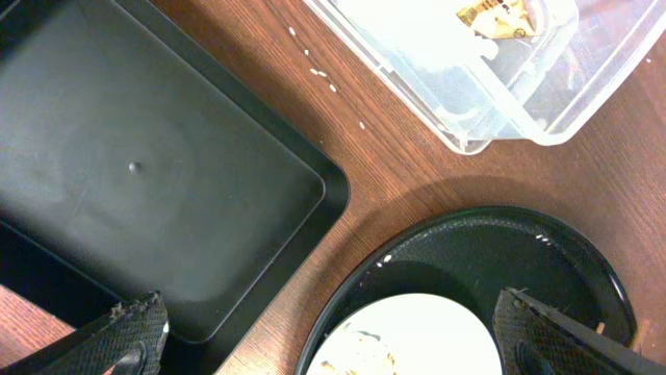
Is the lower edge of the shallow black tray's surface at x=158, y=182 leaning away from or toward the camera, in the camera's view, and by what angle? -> 2° away from the camera.
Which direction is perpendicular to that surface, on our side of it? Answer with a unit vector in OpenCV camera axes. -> (0.23, 0.04, -0.97)
